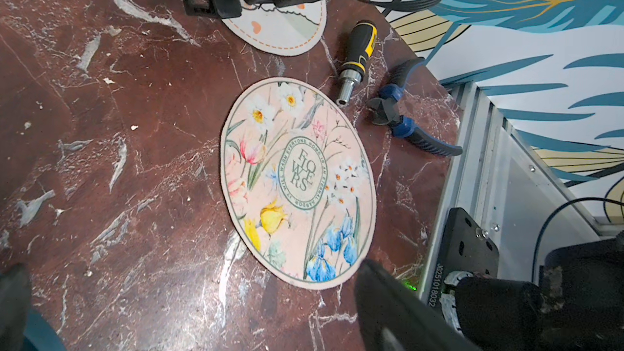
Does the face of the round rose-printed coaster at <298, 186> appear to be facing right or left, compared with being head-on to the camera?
Right.
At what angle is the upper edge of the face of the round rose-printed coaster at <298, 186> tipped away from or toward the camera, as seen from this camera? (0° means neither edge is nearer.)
Away from the camera by 10 deg.
